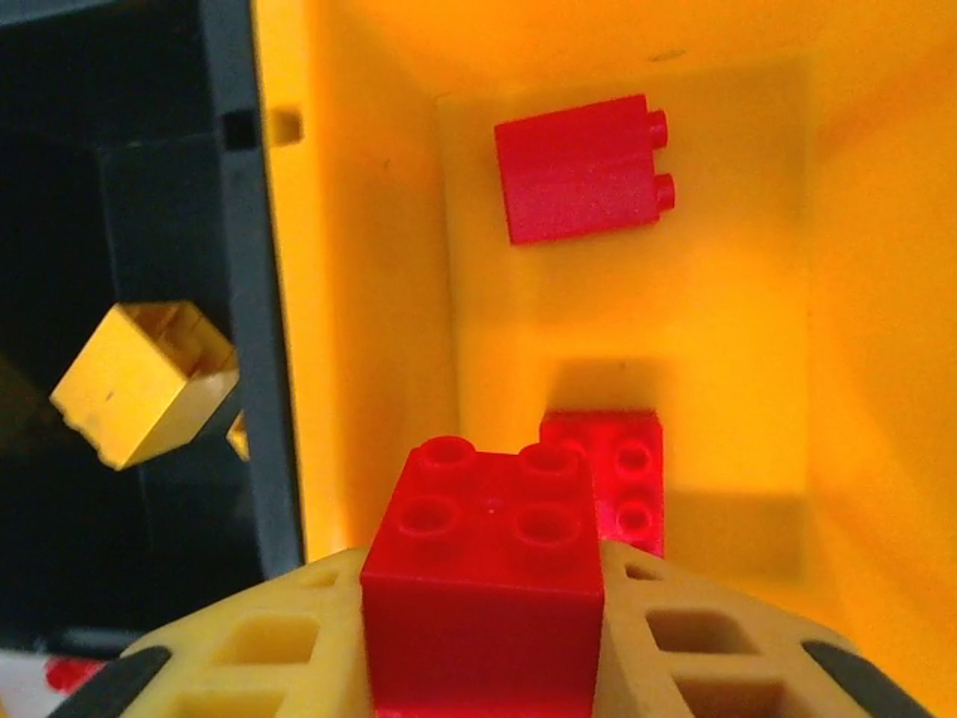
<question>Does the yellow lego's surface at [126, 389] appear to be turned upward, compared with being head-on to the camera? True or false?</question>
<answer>false</answer>
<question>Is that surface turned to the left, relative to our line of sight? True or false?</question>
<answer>true</answer>
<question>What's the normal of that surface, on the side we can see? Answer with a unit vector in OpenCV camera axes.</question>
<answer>(-0.21, 0.13, -0.97)</answer>
